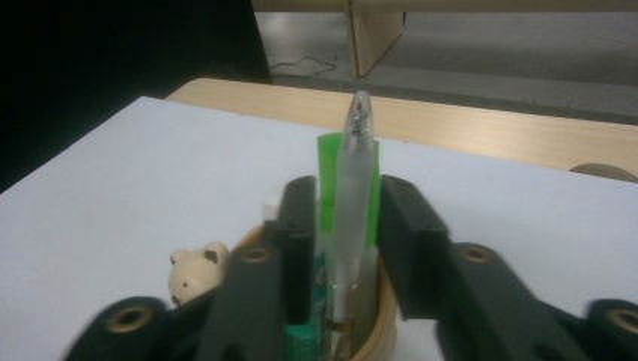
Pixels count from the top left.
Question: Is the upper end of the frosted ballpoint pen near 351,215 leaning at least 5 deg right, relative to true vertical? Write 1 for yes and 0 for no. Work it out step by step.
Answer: Ends: upper 362,92; lower 338,347
Axis, lower to upper (right, down, forward): (0.04, -0.89, -0.45)
Up: (-0.18, -0.70, -0.69)
Result: 1

